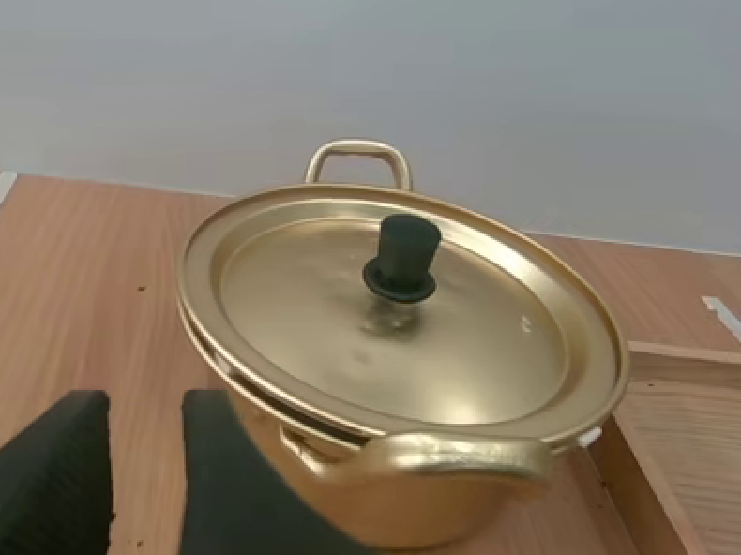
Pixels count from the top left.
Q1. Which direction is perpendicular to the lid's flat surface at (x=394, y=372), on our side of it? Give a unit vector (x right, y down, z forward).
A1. (0.20, -0.84, -0.51)

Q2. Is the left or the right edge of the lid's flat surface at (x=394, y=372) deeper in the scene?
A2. right

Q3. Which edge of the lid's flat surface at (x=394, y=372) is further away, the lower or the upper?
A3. upper

